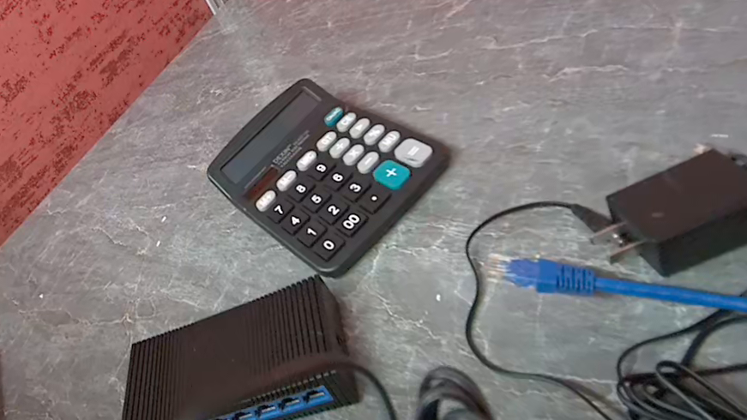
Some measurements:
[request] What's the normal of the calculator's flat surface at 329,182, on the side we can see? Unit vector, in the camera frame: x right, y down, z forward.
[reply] (-0.25, -0.61, -0.75)
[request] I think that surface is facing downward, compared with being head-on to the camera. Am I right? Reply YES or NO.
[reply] NO
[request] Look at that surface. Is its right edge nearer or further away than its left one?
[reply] nearer
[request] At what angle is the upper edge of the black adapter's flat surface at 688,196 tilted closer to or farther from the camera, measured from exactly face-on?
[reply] farther from the camera by 42°
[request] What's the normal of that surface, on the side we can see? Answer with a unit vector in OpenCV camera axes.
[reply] (-0.33, -0.65, -0.68)
